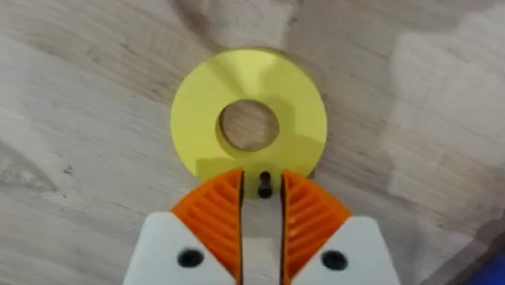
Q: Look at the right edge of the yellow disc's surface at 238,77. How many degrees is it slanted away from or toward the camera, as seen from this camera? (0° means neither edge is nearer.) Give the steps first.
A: Normal (right, down, forward): x=-0.08, y=0.36, z=-0.93
Result: Toward by 7°
